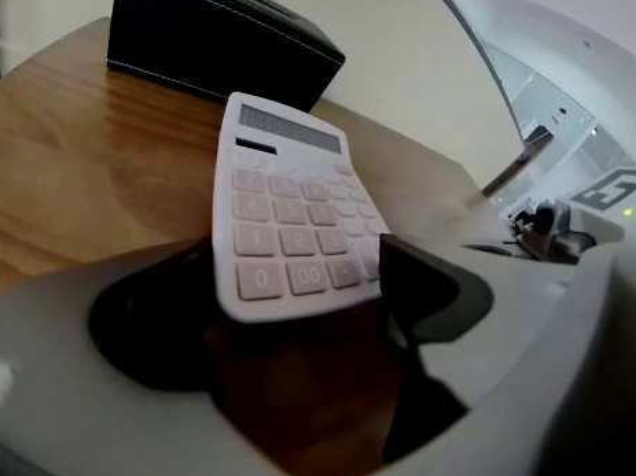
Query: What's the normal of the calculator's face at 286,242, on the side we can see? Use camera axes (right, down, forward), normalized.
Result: (0.49, -0.43, -0.76)
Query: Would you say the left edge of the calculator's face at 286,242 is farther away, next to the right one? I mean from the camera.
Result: No
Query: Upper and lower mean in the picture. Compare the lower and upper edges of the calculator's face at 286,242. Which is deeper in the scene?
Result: The upper edge
